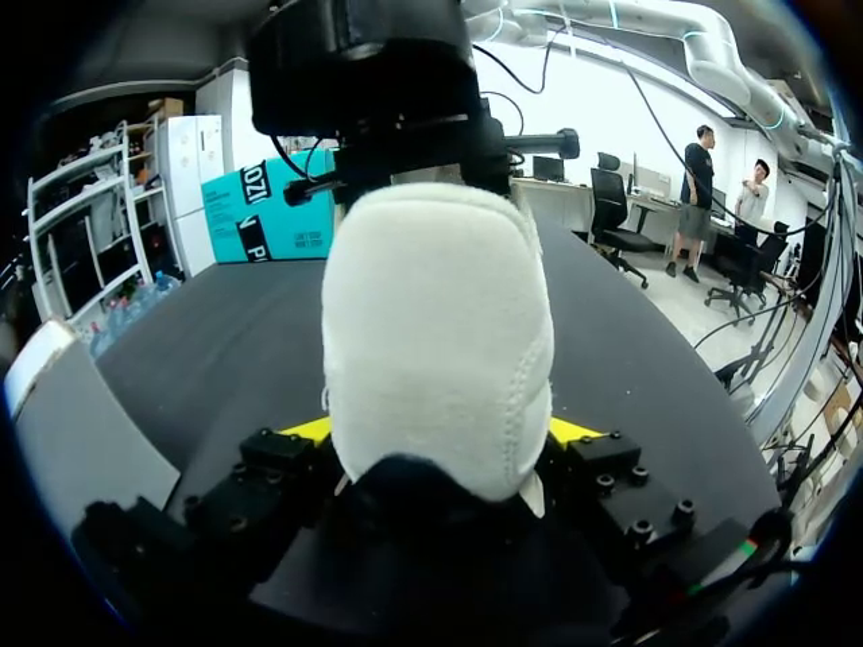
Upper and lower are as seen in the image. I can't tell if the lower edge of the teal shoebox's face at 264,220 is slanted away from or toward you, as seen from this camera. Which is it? away
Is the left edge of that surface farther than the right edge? yes
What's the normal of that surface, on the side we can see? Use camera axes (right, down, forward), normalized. x=-0.15, y=0.54, z=-0.83
